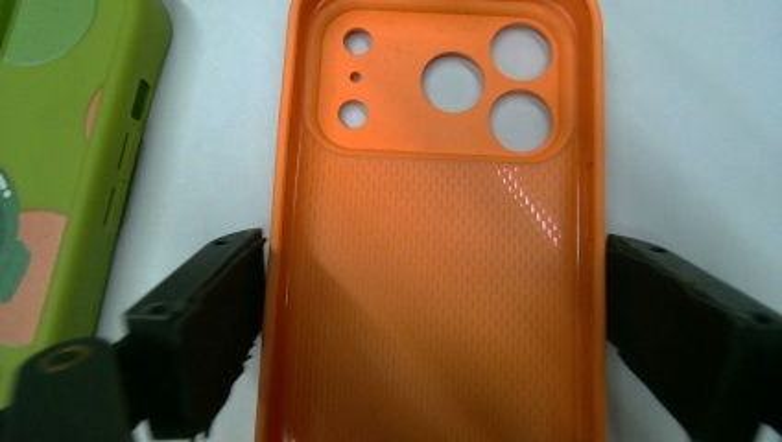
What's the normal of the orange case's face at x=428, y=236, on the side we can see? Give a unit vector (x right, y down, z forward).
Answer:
x=-0.03, y=-0.13, z=-0.99
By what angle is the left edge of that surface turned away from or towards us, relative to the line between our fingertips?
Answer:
2 degrees away
